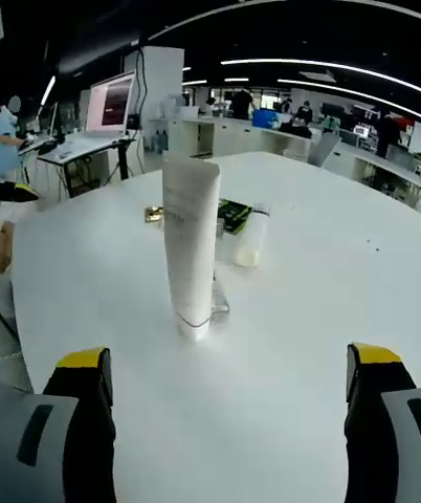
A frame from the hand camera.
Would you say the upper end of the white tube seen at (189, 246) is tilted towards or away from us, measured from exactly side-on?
Towards.
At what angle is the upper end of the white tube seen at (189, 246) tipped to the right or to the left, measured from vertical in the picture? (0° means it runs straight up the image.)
3° left.
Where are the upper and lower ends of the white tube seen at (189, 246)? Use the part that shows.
(187, 151) and (196, 340)
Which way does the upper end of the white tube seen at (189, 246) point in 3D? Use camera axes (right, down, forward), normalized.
(0.01, -0.84, -0.54)
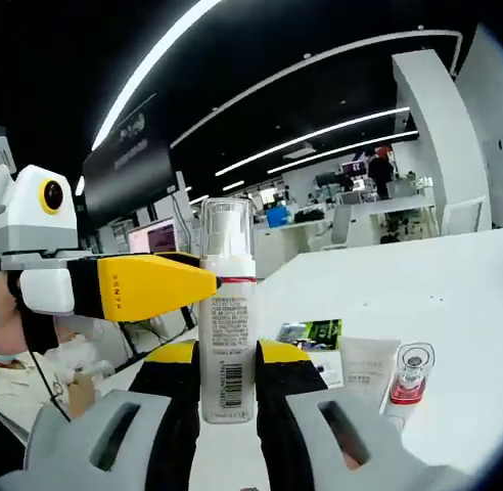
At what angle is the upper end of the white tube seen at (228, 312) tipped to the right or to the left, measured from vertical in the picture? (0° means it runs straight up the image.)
1° right.
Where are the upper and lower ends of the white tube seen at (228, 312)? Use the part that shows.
(231, 198) and (226, 423)
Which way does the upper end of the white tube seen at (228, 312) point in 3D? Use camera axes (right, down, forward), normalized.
(0.00, -0.98, 0.20)
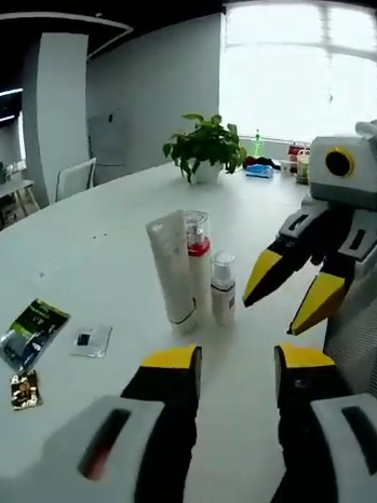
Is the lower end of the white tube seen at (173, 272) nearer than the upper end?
No.
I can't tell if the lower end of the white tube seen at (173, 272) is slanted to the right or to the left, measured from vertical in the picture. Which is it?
Right.
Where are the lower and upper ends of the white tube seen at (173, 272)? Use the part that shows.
(186, 331) and (164, 212)
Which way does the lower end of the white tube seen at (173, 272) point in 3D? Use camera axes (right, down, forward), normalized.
(0.10, 0.86, 0.49)
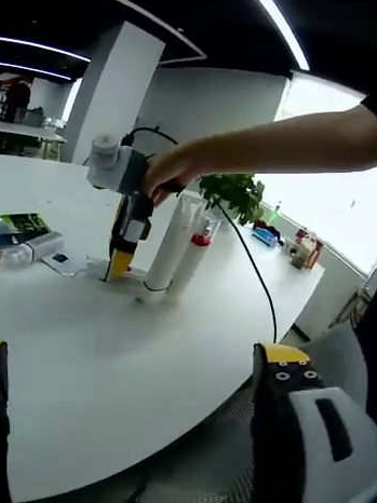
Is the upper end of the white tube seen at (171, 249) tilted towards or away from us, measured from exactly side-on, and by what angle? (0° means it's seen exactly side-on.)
23° towards.
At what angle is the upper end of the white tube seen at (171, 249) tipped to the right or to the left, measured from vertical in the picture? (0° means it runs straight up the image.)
25° right.
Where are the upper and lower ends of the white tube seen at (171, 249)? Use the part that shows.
(195, 195) and (146, 303)
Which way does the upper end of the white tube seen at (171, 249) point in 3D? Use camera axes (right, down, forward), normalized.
(0.42, -0.84, -0.34)
